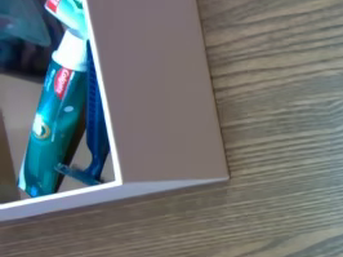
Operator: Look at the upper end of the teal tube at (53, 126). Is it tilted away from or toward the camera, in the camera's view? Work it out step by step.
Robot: Ends: upper (73, 56); lower (33, 197)
Axis, lower to upper (right, down, forward): x=0.32, y=-0.82, z=-0.47
Result: toward
